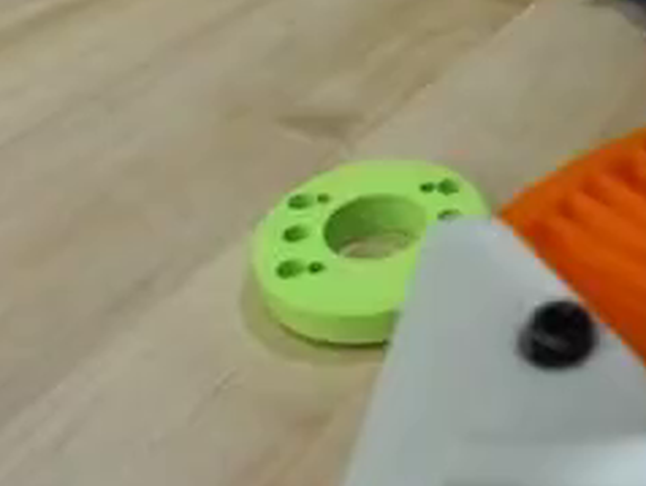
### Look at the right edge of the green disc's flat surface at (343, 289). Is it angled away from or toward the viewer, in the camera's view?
toward

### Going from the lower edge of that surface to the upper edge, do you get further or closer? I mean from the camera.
further

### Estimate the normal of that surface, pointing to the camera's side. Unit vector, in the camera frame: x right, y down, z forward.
[-0.16, -0.73, -0.66]

